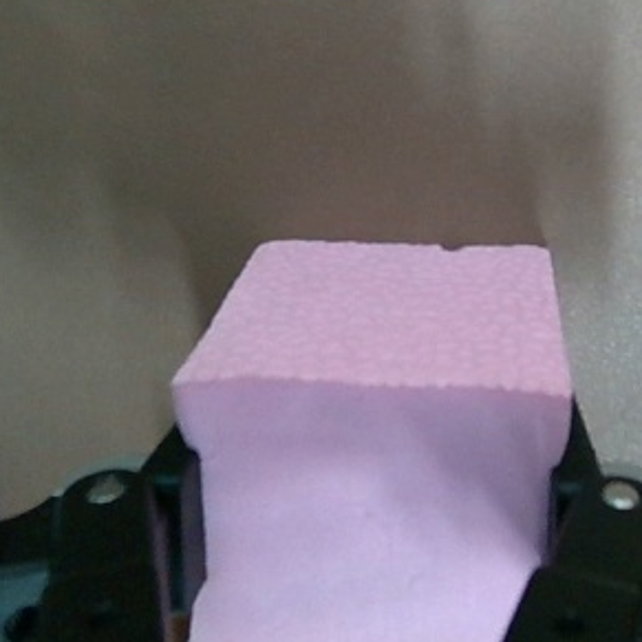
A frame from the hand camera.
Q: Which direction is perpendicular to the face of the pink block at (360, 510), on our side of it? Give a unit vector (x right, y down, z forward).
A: (-0.17, 0.41, -0.90)
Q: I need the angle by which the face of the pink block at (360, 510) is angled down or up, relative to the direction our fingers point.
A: Down by 6 degrees
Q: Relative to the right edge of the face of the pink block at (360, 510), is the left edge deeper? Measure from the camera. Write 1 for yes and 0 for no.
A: 1
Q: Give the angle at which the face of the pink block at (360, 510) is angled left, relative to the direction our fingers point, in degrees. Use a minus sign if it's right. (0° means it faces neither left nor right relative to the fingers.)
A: 2
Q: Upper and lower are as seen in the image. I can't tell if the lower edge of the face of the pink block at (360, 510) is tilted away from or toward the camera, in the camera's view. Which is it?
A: Away from the camera
